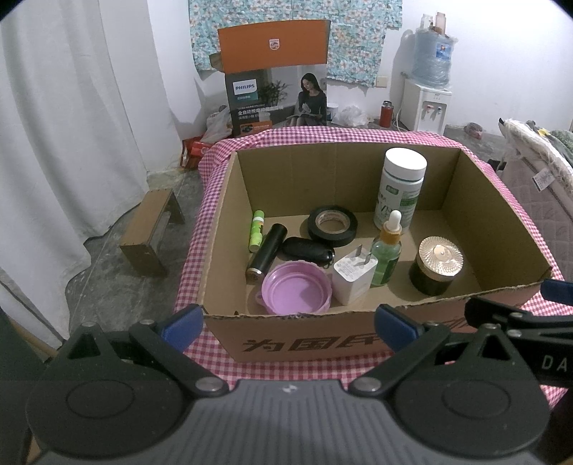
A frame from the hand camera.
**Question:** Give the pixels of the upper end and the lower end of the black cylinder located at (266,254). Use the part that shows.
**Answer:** (282,224) and (250,283)

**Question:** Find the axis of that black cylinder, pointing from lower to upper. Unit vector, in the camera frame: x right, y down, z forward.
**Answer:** x=0.37, y=-0.71, z=0.60

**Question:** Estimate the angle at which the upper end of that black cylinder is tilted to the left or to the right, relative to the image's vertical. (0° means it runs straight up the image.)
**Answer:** right by 29°

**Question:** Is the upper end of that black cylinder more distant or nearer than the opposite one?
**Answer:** more distant

